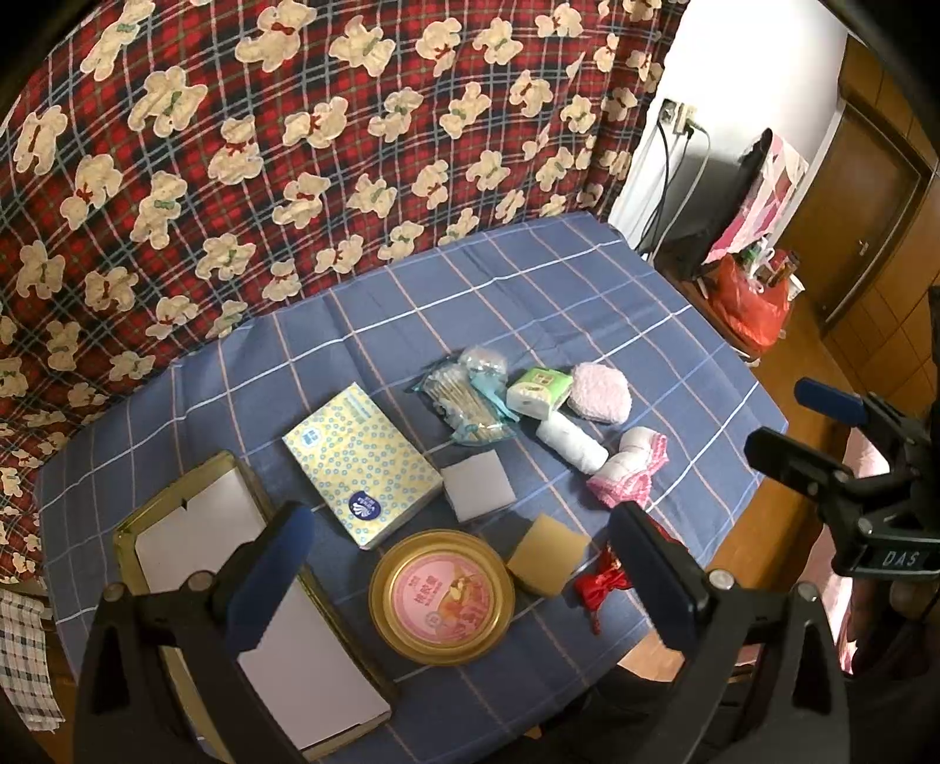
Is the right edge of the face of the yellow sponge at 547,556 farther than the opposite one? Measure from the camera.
yes

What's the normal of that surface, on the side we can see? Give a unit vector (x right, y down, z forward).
x=0.16, y=-0.56, z=-0.81

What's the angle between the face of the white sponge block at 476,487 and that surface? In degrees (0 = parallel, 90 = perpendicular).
4 degrees

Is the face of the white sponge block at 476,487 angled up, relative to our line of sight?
yes

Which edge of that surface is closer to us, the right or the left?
left

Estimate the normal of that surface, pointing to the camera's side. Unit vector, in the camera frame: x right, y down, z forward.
x=0.13, y=-0.52, z=-0.85

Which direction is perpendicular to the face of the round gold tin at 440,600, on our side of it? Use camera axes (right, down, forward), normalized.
x=0.09, y=-0.55, z=-0.83

